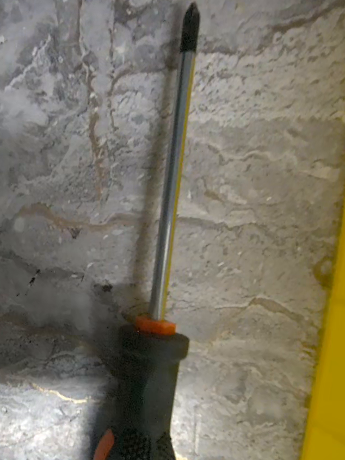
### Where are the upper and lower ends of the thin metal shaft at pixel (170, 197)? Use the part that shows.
(188, 50) and (155, 319)

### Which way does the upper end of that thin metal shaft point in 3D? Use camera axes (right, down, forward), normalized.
[0.09, -0.99, 0.13]

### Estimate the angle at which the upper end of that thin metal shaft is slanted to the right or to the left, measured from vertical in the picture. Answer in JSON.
{"direction": "right", "degrees": 7}

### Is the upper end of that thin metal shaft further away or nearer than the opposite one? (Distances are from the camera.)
further away

